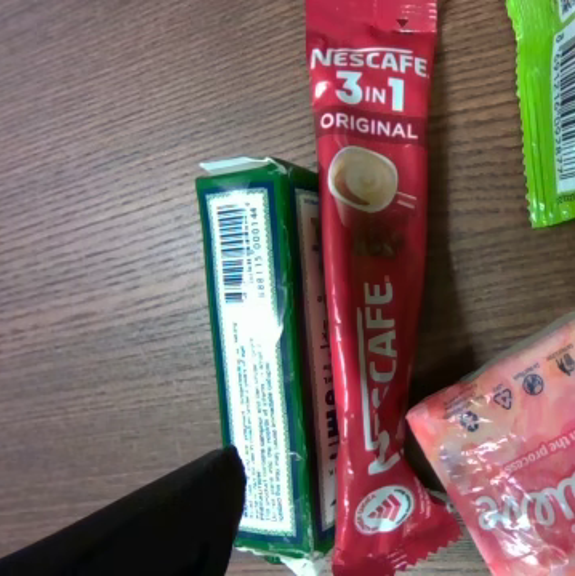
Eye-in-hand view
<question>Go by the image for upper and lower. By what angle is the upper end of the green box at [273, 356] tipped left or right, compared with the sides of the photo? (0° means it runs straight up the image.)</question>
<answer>7 deg left.</answer>
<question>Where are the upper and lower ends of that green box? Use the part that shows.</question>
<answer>[251, 159] and [298, 564]</answer>
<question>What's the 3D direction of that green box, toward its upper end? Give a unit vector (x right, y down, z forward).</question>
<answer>(-0.10, -0.99, -0.01)</answer>
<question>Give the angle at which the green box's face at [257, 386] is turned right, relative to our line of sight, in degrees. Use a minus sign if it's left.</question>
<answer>-40</answer>
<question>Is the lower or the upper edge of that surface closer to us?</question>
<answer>Upper.</answer>
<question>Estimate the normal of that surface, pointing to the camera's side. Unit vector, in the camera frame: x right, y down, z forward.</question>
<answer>(-0.59, 0.08, -0.80)</answer>
